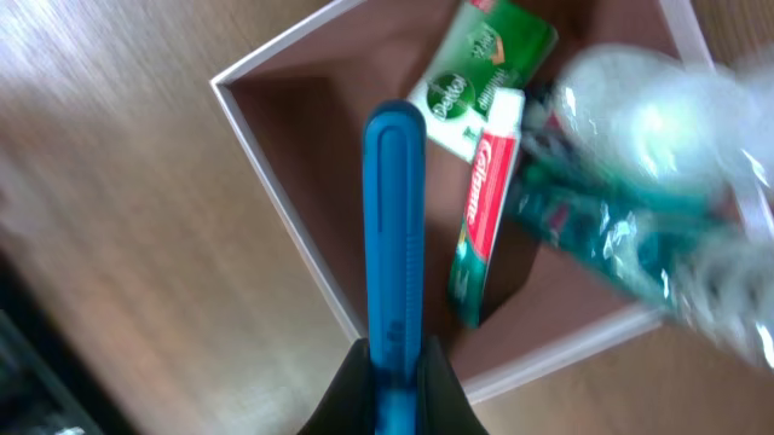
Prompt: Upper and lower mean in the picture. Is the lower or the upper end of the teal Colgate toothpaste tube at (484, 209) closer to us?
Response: upper

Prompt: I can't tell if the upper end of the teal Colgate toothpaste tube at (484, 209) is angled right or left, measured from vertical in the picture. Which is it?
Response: right

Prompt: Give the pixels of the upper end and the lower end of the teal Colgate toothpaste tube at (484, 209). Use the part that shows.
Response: (511, 89) and (457, 323)

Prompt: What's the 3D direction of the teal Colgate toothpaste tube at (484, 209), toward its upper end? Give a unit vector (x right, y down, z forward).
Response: x=0.13, y=-0.93, z=-0.34

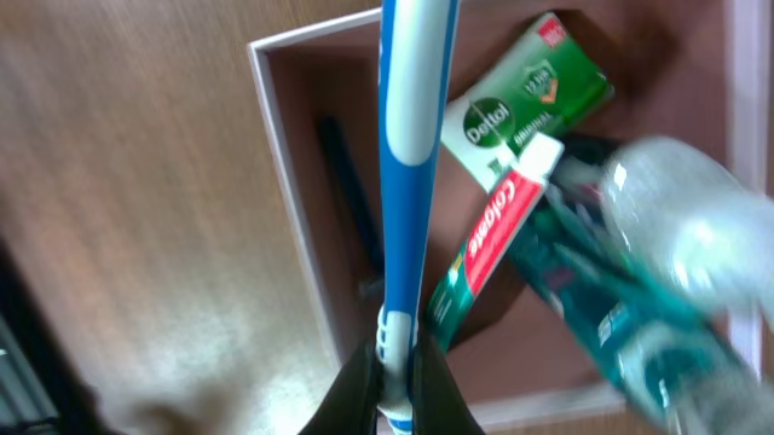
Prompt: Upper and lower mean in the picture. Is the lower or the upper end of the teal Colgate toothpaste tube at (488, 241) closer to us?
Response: upper

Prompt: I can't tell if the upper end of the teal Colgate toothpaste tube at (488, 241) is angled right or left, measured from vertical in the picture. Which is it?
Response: right

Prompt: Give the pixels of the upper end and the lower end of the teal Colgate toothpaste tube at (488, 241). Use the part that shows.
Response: (550, 137) and (429, 340)

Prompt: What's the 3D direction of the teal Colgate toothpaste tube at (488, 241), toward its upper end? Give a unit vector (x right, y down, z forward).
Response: x=0.39, y=-0.84, z=-0.38

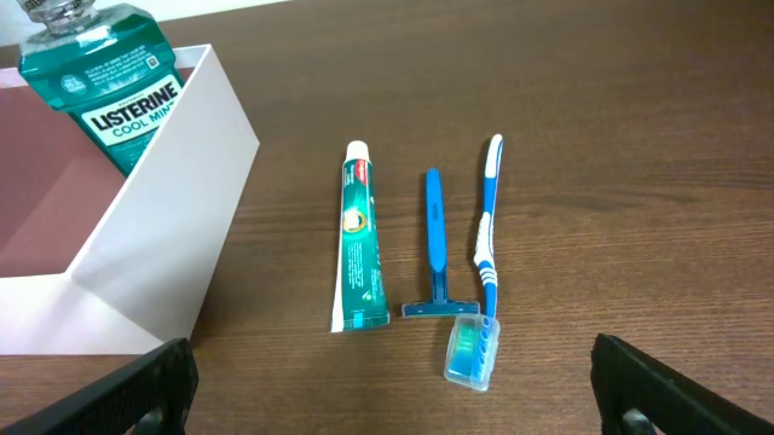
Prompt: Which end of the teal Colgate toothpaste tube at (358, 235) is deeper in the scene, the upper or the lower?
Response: upper

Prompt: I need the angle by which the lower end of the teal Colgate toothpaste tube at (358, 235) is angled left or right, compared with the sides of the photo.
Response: 2° right

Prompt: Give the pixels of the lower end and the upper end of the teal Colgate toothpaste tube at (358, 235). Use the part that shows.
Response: (360, 330) and (355, 141)

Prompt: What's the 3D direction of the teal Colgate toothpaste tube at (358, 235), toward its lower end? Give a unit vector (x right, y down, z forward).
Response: x=0.06, y=0.83, z=-0.55

